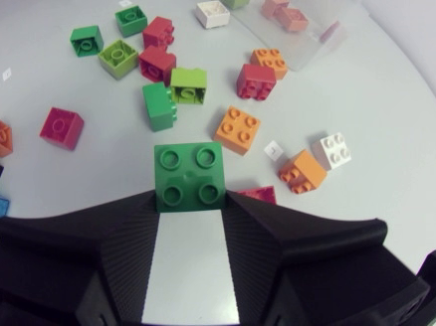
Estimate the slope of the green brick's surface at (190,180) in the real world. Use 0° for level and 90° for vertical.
6 deg
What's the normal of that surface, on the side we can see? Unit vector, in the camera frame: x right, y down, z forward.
x=0.10, y=-0.18, z=-0.98
